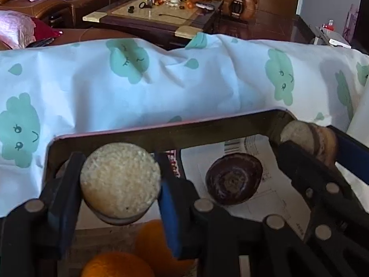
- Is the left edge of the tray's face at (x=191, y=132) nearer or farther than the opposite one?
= Nearer.
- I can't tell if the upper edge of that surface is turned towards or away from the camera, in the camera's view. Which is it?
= Towards.
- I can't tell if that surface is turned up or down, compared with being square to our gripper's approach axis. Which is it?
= Down.
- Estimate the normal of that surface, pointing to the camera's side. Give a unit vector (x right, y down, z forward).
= [0.31, 0.77, -0.55]
